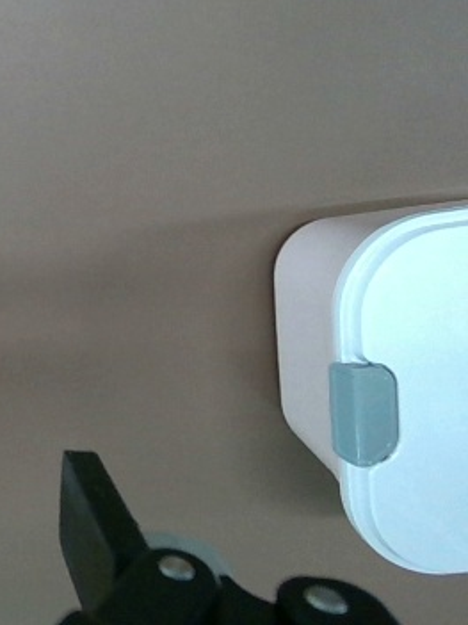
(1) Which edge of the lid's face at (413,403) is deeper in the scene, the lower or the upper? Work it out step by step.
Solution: Normal (right, down, forward): x=0.42, y=0.28, z=-0.86
Result: The lower edge.
